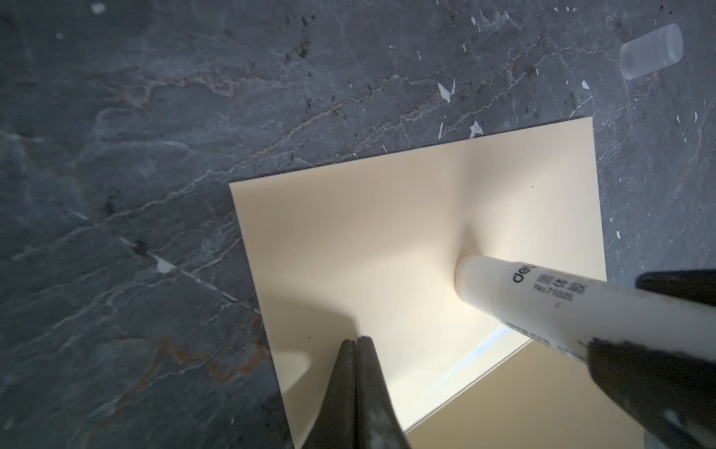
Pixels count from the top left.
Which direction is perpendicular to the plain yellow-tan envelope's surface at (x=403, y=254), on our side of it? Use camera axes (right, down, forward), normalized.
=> [0.41, 0.03, -0.91]
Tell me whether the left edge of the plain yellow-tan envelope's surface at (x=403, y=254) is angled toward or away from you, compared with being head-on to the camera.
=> Toward
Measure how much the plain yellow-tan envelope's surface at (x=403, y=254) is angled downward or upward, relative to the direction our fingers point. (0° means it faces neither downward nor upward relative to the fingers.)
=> Up by 27 degrees
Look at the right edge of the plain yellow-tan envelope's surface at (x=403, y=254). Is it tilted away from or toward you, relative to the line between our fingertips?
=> Away
